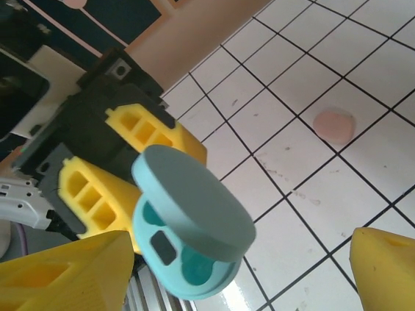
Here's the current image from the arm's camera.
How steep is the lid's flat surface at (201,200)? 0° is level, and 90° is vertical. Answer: 70 deg
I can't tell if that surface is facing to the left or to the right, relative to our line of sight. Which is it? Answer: right
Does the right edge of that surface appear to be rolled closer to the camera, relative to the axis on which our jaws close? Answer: no
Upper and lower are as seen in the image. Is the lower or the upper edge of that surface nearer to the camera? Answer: lower
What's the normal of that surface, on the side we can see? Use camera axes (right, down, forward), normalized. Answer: [0.54, -0.72, -0.43]
